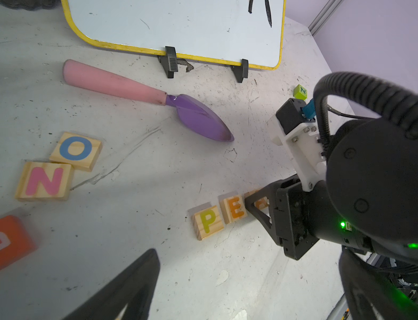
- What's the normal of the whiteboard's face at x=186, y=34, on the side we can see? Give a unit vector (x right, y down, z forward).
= [0.43, 0.26, -0.87]
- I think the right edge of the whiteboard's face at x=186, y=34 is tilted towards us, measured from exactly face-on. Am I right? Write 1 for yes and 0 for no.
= 0
